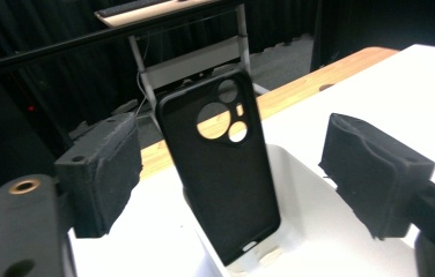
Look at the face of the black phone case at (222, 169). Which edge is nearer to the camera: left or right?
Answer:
the left edge
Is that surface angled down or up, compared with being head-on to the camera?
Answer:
down
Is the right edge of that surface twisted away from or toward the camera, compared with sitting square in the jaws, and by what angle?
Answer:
away from the camera by 26°
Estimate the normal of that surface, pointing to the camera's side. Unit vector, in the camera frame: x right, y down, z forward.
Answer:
x=0.45, y=0.26, z=-0.85
